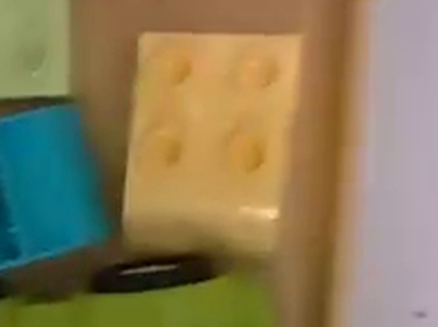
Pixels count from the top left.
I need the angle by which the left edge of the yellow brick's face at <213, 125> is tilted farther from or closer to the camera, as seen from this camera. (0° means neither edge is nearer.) 3° farther
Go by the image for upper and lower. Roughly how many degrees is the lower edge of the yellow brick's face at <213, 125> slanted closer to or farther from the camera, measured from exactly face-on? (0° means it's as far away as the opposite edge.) 4° closer
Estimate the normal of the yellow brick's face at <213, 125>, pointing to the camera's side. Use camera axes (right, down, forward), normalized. (-0.04, -0.04, -1.00)
